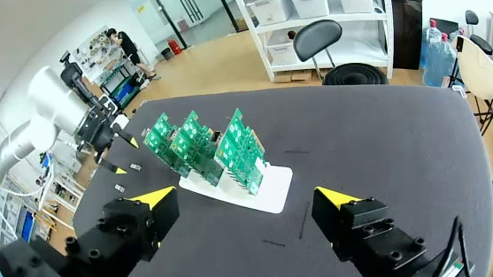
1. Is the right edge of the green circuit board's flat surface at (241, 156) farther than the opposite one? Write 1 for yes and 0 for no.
1
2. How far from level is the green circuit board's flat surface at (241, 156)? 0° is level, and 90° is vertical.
88°.
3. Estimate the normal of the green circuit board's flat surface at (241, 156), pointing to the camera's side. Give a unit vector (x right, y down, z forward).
x=0.87, y=0.07, z=-0.49
